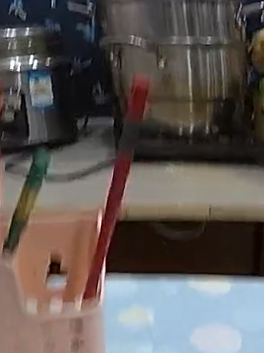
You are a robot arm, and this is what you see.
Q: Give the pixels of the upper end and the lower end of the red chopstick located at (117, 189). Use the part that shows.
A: (142, 76) and (87, 302)
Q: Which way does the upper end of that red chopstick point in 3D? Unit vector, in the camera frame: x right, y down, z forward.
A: [0.24, -0.87, -0.43]
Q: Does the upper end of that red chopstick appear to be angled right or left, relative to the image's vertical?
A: right
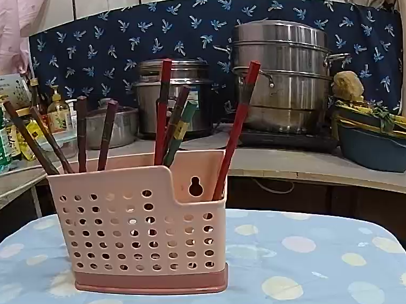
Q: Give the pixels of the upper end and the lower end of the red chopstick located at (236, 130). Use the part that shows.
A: (256, 61) and (214, 200)
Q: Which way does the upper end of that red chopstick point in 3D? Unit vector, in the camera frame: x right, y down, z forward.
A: [0.23, -0.89, -0.39]
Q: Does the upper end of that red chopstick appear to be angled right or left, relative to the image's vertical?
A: right
